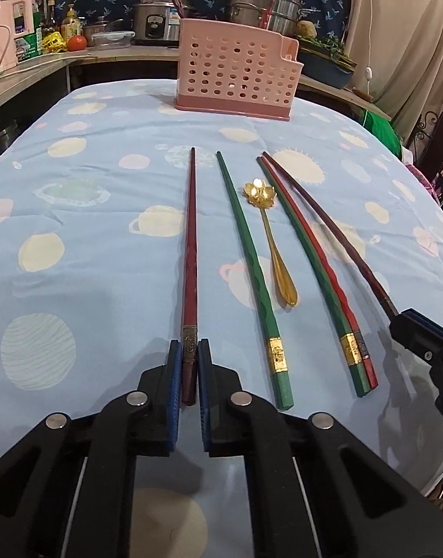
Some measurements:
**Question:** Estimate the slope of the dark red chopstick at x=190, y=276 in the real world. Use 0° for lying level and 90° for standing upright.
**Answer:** 2 degrees

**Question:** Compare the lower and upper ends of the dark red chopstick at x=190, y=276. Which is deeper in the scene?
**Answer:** Upper

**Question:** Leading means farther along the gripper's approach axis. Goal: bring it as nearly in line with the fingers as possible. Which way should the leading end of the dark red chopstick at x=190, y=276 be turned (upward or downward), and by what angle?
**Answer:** Turn it 38 degrees down

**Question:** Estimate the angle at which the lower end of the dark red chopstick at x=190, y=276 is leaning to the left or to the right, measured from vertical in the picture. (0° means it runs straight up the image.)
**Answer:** 1 degree left

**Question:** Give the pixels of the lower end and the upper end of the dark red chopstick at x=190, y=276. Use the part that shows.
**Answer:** x=189, y=405 and x=192, y=147

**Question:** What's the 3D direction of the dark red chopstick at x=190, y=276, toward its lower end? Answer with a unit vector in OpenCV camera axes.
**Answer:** (0.06, 0.80, -0.59)

